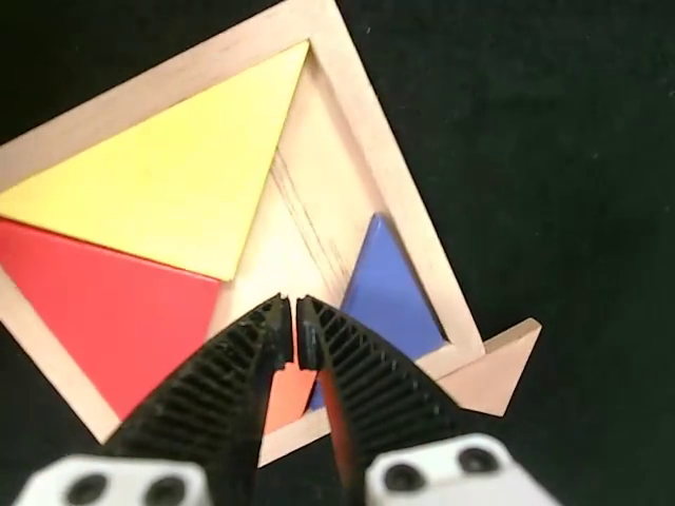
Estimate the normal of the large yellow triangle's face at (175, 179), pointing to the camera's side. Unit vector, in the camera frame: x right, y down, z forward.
(0.15, 0.26, -0.95)
